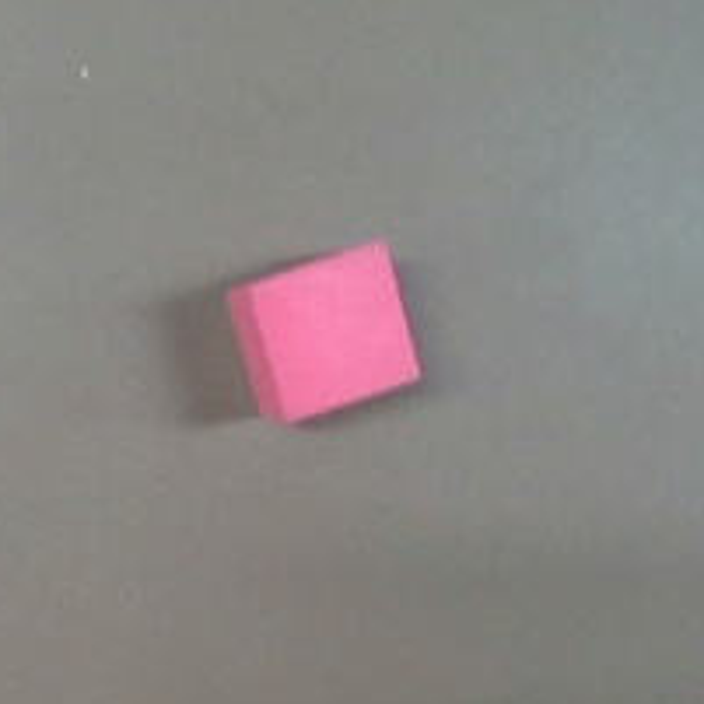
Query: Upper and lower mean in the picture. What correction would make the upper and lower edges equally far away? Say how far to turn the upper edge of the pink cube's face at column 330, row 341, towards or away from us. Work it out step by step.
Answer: Normal (right, down, forward): [0.20, 0.00, -0.98]
Result: 0 degrees
